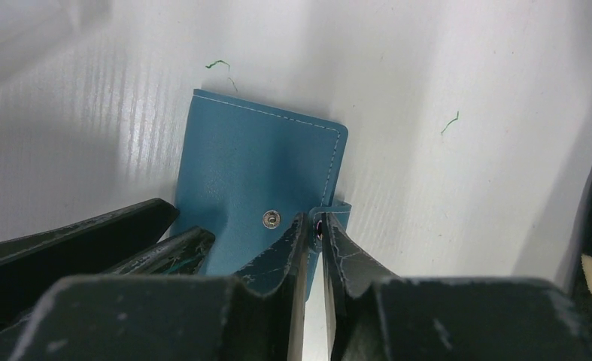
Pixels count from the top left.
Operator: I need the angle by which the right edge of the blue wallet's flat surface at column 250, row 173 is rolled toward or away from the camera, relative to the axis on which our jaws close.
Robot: away by 6 degrees
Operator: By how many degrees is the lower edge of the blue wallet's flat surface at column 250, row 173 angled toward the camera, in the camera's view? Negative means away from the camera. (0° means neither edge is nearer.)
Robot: -7
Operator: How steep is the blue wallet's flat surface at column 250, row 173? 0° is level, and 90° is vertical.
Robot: 10 degrees
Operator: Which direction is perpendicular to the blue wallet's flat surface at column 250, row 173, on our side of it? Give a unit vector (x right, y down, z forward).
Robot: x=0.04, y=0.14, z=-0.99
